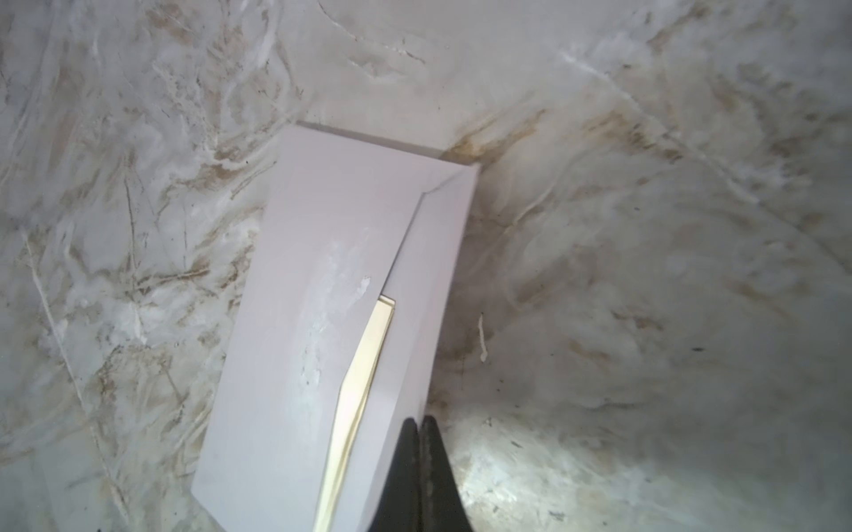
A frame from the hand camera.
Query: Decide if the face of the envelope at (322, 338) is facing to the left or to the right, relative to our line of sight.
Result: To the left
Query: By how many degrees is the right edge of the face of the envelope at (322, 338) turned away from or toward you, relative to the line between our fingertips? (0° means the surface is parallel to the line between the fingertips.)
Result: 22 degrees toward me
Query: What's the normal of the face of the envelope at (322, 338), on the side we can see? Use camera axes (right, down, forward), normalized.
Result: (-0.34, -0.06, -0.94)
